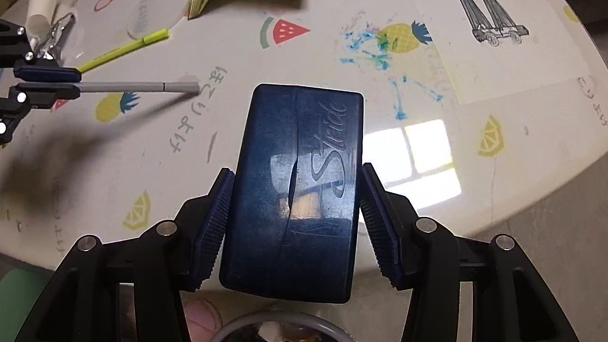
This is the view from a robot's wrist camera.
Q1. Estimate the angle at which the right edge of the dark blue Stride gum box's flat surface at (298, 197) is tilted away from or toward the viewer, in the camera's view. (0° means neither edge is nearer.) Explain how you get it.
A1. Normal (right, down, forward): (0.00, -0.22, -0.97)
Result: Toward by 1°.

